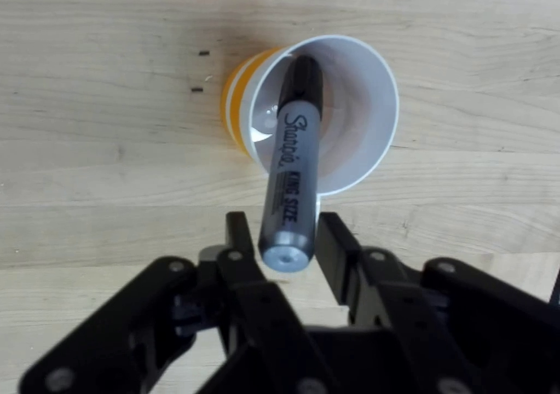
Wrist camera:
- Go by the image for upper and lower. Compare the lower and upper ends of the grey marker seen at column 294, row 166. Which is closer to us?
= The lower end.
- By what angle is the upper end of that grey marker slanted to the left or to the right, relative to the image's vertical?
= 7° to the right.
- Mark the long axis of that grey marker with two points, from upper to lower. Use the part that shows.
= column 308, row 55 and column 281, row 271
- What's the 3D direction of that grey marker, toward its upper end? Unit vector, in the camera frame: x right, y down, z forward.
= [0.11, -0.73, 0.67]
